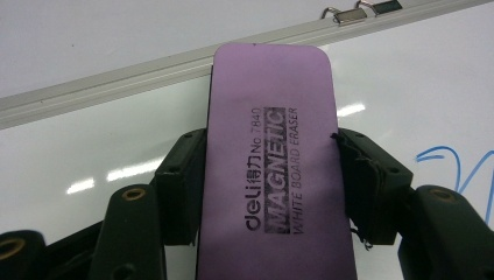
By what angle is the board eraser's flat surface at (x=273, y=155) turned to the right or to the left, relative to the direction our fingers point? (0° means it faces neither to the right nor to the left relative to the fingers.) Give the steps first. Normal (right, down, forward): (0.05, -0.36, -0.93)
Fingers: (0.00, -0.32, 0.95)
Result: right by 4 degrees
